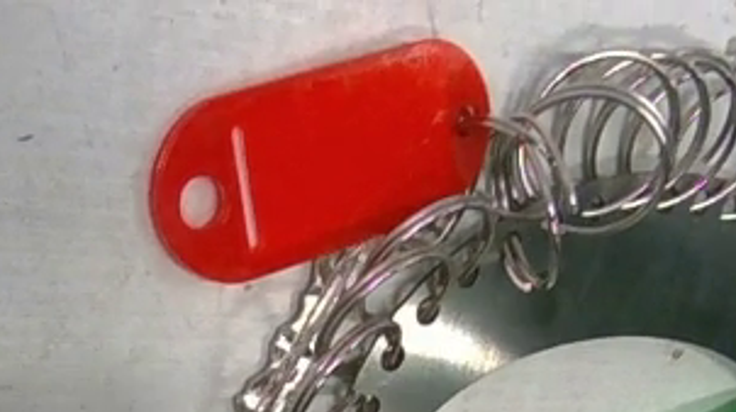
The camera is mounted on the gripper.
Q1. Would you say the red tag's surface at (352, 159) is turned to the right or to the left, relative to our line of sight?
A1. Right

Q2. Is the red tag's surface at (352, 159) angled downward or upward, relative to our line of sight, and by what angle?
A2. Down by 8 degrees

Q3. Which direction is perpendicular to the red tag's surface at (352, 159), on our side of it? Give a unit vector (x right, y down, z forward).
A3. (0.61, 0.15, -0.78)

